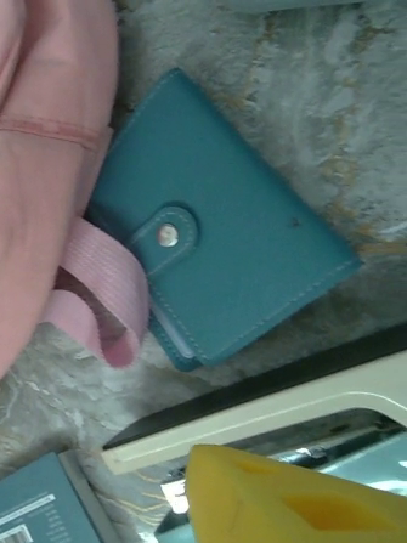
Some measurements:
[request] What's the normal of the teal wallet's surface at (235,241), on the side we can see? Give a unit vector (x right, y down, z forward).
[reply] [-0.34, 0.07, -0.94]
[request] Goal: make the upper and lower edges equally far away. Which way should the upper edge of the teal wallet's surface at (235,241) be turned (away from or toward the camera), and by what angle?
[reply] turn it 1 deg away from the camera
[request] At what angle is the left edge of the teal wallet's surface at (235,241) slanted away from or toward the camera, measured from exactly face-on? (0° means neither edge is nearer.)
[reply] 17 deg away
